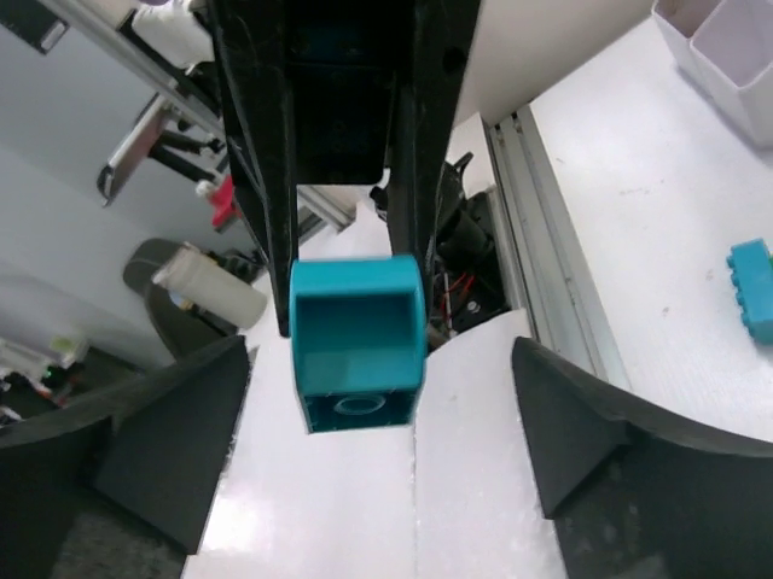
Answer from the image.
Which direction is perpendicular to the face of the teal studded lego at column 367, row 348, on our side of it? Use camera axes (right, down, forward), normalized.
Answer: (0.07, -0.10, -0.99)
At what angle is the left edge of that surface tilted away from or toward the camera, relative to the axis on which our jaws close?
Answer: Toward the camera by 5 deg
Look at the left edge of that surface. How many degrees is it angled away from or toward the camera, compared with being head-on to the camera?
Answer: Toward the camera by 2 deg
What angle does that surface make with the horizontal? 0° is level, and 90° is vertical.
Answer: 58 deg
